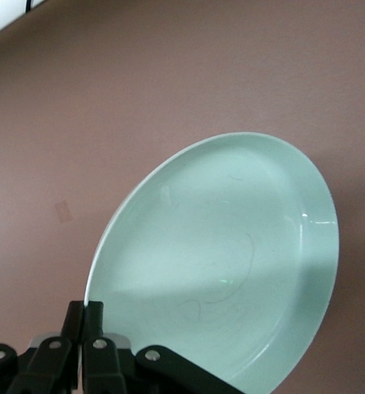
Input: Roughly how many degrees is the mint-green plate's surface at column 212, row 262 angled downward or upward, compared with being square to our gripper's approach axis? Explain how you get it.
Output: Normal (right, down, forward): (0.53, 0.21, -0.82)
Fingers: (-0.23, -0.08, 0.97)
Result: down by 9°
